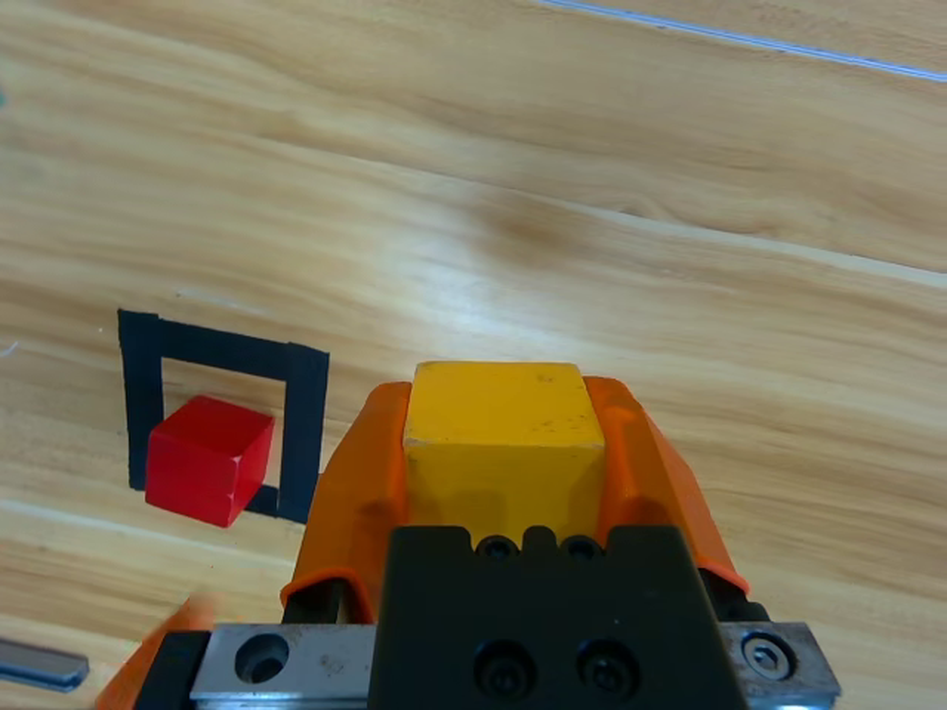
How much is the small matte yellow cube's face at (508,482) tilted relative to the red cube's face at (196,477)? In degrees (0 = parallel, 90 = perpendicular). 6 deg
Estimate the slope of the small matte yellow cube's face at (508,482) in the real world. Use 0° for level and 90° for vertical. 4 deg
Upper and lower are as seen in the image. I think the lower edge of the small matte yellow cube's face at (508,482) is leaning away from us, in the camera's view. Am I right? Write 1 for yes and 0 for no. 1
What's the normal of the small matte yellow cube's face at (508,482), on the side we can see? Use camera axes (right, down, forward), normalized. [-0.03, 0.41, -0.91]
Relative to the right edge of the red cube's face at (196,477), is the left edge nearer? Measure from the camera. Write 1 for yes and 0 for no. 0
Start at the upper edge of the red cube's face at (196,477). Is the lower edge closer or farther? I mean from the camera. farther
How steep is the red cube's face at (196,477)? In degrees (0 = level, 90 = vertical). 3 deg
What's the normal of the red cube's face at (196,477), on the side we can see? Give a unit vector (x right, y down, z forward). [-0.10, 0.32, -0.94]
